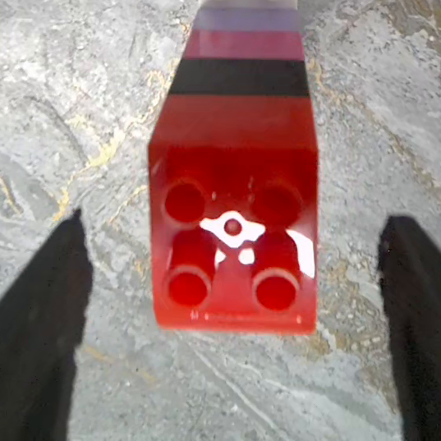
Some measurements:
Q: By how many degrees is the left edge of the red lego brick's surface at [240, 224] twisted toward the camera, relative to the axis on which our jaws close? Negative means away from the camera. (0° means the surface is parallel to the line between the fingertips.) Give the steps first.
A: Normal (right, down, forward): [-0.05, 0.52, -0.85]
Line between the fingertips: [1.00, 0.02, -0.04]
Result: -1
